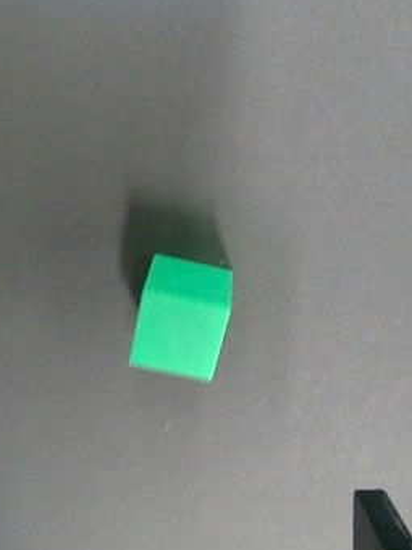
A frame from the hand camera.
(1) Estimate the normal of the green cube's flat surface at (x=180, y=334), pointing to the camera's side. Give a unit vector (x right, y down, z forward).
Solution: [-0.07, 0.34, -0.94]
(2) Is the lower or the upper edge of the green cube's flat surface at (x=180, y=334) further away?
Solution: the lower edge
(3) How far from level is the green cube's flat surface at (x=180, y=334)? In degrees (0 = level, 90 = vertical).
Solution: 6°
